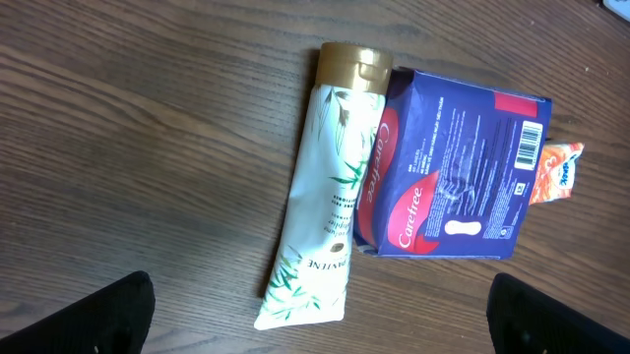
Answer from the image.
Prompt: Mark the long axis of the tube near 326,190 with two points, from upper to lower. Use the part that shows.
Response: 358,46 and 294,338

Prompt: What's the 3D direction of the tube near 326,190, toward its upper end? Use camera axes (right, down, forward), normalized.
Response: x=0.19, y=-0.94, z=-0.27

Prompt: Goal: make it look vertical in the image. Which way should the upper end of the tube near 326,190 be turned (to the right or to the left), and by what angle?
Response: Turn it 12° left

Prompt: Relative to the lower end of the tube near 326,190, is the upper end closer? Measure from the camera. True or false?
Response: True

